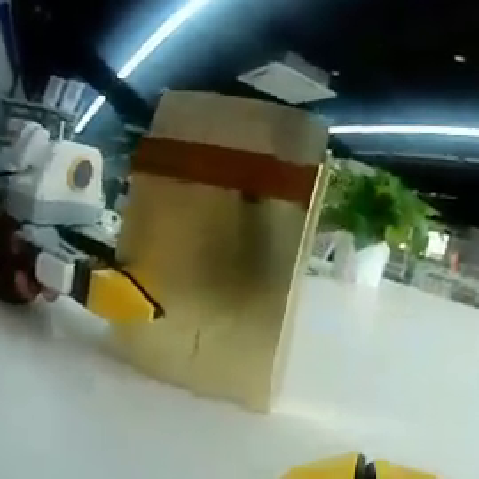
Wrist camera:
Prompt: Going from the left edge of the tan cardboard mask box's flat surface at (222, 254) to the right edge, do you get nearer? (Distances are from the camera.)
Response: Yes

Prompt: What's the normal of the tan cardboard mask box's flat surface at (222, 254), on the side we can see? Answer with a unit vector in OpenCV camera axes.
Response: (-0.32, 0.01, -0.95)

